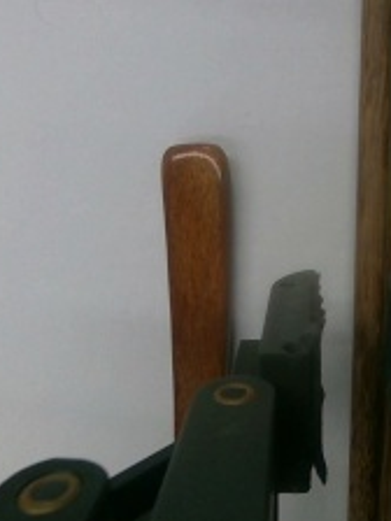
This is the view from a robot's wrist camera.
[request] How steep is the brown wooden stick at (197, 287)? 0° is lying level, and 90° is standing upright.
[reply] 2°
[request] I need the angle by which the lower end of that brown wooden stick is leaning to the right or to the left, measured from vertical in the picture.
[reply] 0°
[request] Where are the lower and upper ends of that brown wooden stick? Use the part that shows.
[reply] (198, 432) and (197, 144)
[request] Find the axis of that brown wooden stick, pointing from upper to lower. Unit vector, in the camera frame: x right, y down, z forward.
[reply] x=0.00, y=1.00, z=-0.01
